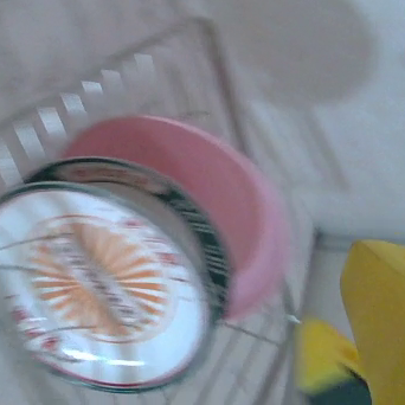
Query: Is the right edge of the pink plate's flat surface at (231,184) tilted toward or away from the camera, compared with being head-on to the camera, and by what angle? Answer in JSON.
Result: {"direction": "toward", "degrees": 9}
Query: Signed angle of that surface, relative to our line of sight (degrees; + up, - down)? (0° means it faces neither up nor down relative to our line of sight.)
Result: -31
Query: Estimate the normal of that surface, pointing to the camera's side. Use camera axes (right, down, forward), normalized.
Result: x=-0.19, y=0.54, z=-0.82
